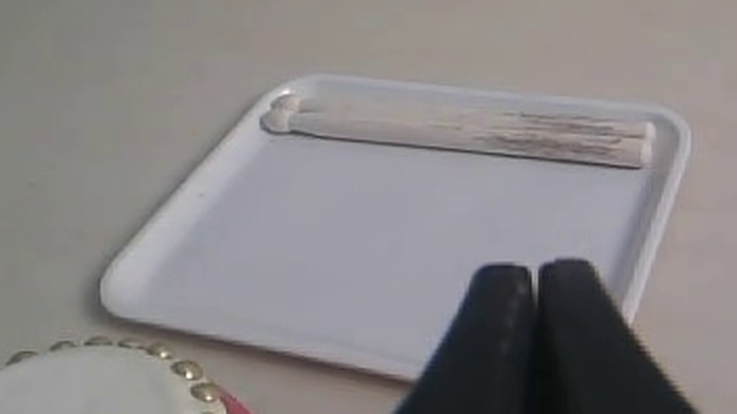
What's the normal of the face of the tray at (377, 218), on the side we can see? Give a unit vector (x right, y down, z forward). x=-0.23, y=-0.74, z=-0.64
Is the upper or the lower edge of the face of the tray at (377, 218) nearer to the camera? lower
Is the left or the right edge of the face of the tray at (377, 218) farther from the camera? left
